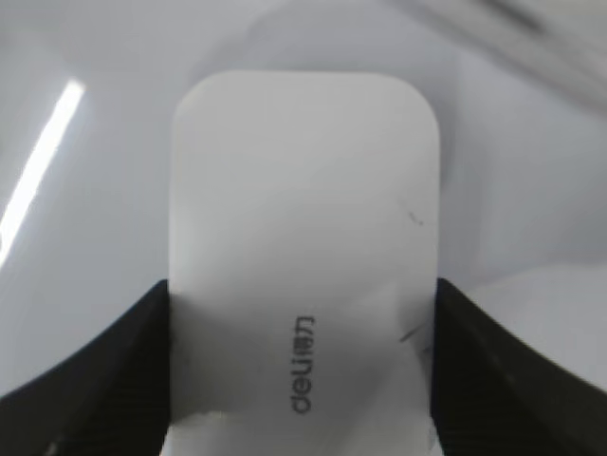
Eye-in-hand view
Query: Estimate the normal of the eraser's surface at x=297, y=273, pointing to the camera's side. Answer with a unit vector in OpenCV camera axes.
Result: (0.00, 0.07, -1.00)
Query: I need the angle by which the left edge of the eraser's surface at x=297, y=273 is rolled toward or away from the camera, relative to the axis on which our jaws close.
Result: 1° away
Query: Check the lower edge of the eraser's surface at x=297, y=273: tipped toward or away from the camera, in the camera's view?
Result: away
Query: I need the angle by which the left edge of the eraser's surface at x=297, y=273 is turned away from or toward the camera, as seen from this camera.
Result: 1° away
